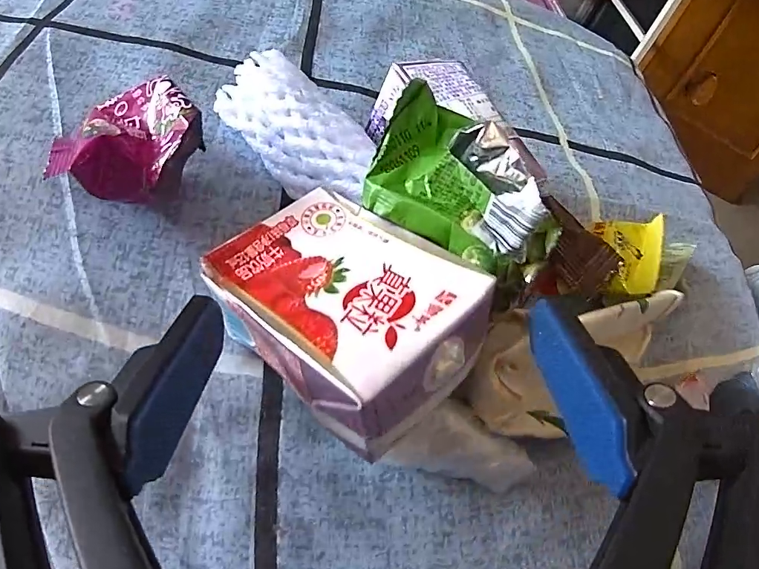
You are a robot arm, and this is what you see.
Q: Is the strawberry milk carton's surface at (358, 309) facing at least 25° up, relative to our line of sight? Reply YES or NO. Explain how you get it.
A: Normal (right, down, forward): [-0.08, -0.74, -0.66]
Result: YES
